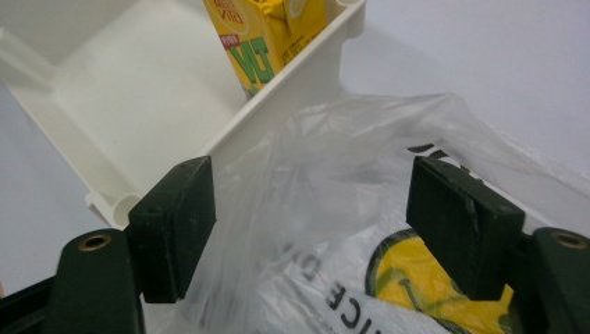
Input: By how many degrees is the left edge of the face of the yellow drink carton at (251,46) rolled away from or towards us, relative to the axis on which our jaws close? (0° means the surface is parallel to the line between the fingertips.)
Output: 39 deg away
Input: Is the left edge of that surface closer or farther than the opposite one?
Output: farther
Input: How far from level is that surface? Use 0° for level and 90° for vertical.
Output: 85 deg
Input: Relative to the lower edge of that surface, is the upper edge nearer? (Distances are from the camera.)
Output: yes
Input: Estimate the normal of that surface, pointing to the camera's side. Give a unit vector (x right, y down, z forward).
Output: [-0.63, 0.71, -0.30]
